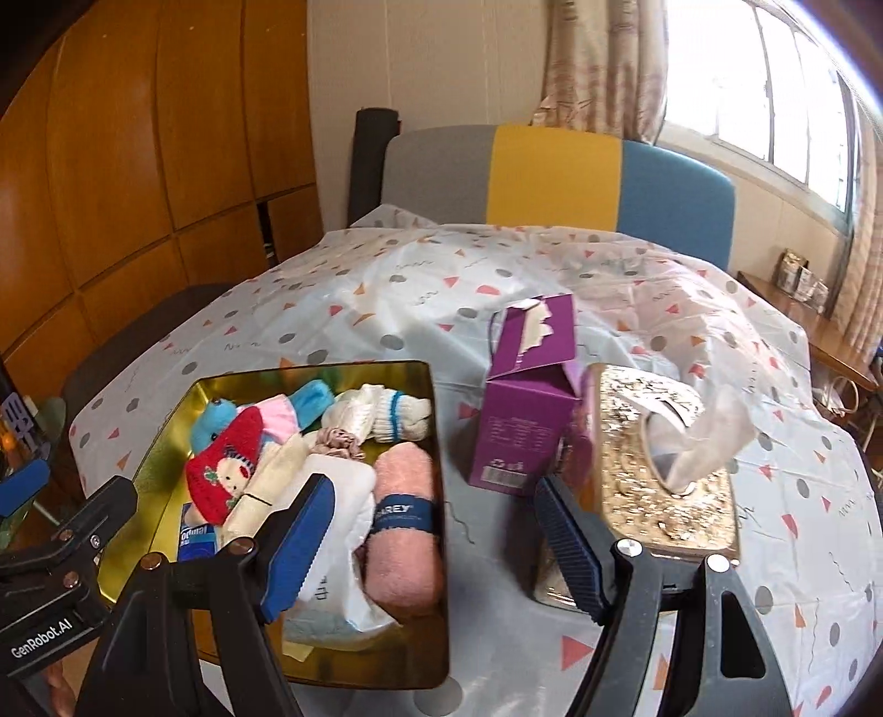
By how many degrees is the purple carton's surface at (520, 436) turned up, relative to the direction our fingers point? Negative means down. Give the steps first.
Normal (right, down, forward): (-0.25, 0.56, -0.79)
Fingers: (-0.03, -0.18, 0.98)
Result: -25

